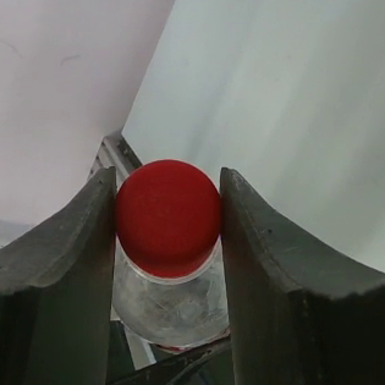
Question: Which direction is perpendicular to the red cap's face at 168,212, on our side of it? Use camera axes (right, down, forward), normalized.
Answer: [0.02, -0.20, -0.98]

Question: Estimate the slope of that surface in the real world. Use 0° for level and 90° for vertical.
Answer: 57 degrees

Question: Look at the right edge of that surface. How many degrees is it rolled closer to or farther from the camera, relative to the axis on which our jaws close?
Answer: 0 degrees

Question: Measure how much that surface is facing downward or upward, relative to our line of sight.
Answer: Upward by 9 degrees

